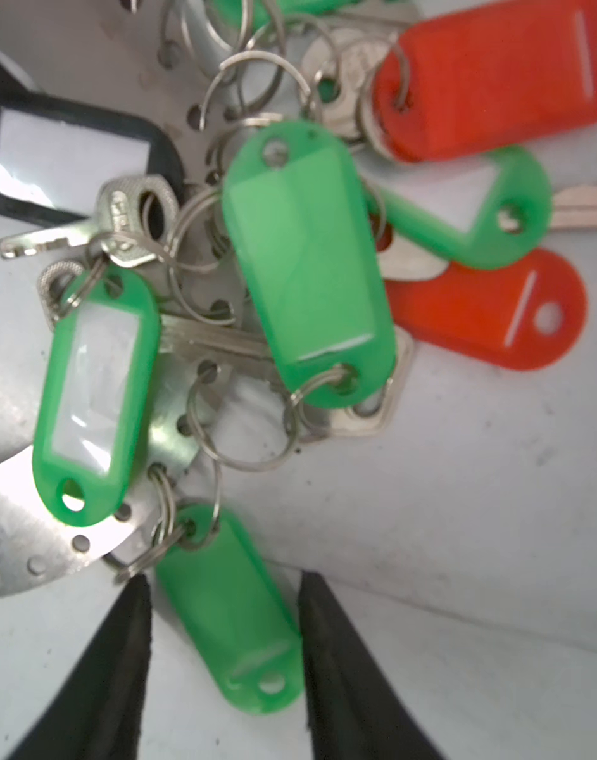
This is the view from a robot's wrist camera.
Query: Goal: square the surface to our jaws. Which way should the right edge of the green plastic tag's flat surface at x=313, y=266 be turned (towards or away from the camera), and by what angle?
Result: turn it 3 degrees away from the camera
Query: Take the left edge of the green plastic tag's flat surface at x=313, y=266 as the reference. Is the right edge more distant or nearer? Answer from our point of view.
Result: more distant
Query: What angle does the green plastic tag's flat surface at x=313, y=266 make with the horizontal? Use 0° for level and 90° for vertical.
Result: 2 degrees
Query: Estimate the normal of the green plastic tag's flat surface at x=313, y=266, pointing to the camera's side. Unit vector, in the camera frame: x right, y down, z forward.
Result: (0.13, 0.22, -0.97)
